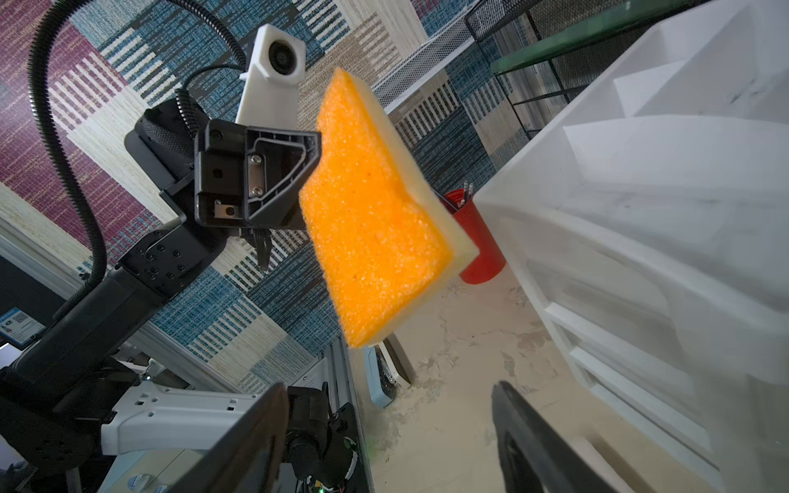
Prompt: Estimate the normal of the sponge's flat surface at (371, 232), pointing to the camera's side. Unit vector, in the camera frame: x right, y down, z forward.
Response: (-0.66, -0.11, -0.75)

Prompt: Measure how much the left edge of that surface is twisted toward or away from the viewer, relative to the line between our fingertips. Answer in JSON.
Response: {"direction": "away", "degrees": 42}

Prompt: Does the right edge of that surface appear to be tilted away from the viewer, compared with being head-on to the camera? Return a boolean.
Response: false

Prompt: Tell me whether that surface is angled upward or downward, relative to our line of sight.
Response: up

